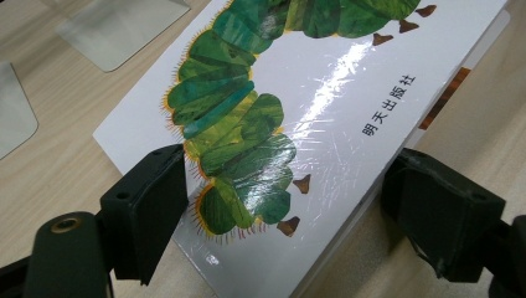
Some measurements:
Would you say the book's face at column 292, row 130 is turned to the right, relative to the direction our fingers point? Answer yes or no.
No.

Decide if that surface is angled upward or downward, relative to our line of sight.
Up.

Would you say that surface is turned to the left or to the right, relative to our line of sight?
Left.

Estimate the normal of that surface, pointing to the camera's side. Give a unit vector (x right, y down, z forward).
(-0.33, -0.36, -0.87)

